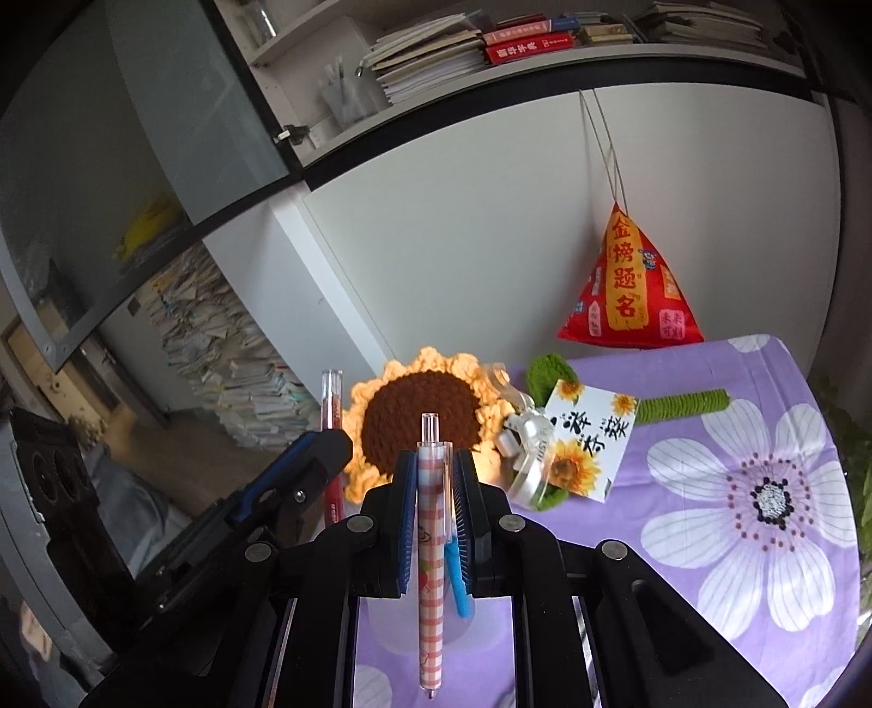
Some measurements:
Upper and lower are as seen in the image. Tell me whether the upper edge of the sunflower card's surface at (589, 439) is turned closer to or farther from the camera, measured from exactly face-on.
farther from the camera
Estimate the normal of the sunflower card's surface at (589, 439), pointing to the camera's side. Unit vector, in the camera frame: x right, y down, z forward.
x=-0.36, y=-0.67, z=-0.65
